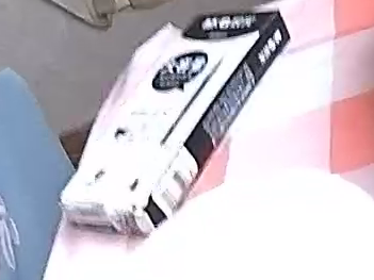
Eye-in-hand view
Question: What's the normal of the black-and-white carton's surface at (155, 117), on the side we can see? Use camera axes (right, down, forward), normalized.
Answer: [-0.43, -0.73, -0.53]

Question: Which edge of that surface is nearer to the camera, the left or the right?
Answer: right

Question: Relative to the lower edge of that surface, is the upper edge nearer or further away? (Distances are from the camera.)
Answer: further away

